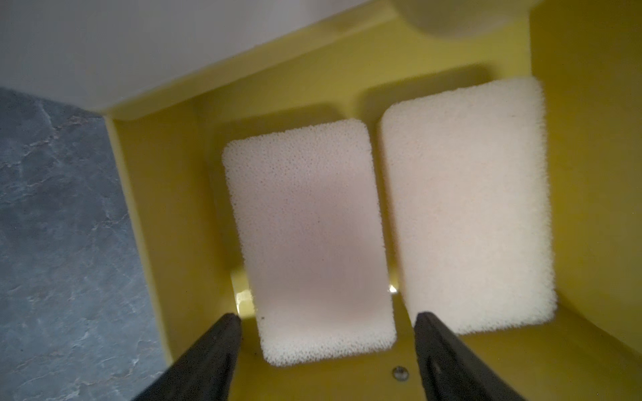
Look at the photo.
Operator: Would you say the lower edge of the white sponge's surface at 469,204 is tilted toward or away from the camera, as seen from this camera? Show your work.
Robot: Normal (right, down, forward): x=-0.07, y=0.13, z=-0.99
Result: away from the camera
